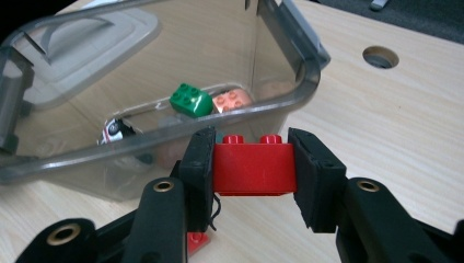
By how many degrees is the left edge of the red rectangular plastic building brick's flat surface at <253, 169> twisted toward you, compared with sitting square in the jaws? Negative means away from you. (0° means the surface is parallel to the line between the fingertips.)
0
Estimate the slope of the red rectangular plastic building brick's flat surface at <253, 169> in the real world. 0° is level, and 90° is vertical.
14°
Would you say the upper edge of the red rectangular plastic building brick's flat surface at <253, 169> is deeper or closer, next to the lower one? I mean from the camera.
Deeper
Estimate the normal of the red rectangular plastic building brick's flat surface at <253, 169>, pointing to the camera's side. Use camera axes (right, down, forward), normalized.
[0.02, -0.31, -0.95]
